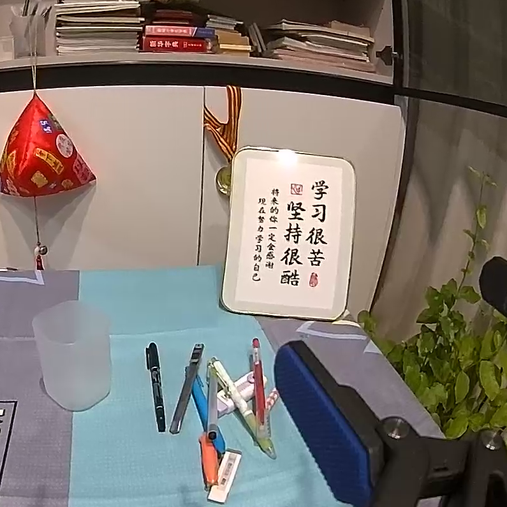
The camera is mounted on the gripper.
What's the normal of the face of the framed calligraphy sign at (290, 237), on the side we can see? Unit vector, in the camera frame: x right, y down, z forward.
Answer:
[0.07, -0.01, -1.00]
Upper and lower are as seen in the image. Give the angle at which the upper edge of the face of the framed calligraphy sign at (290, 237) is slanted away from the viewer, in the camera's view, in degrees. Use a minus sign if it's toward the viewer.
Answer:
3
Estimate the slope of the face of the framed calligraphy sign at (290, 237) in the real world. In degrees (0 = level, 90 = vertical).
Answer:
65 deg
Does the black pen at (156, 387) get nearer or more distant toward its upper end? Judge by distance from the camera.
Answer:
more distant
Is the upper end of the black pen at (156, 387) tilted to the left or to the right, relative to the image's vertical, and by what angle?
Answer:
8 deg to the left
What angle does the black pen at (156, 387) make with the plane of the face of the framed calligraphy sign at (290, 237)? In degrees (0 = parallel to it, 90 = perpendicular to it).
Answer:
58 deg
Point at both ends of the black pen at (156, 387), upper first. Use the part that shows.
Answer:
(150, 342) and (163, 432)
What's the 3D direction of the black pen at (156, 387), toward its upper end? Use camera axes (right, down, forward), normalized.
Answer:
[-0.33, -0.44, 0.83]
